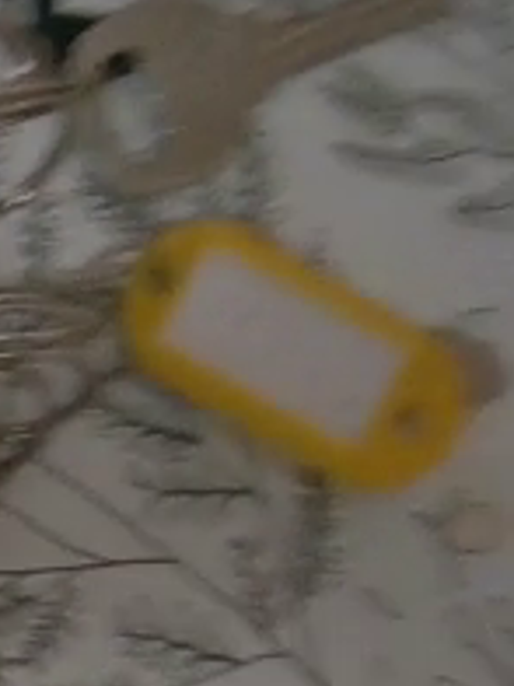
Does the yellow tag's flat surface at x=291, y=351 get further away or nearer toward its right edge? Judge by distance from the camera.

Further away.

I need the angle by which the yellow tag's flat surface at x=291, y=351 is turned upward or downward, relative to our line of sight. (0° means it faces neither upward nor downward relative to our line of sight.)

5 degrees up.

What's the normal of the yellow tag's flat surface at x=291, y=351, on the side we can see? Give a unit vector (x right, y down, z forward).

[0.48, -0.09, -0.87]

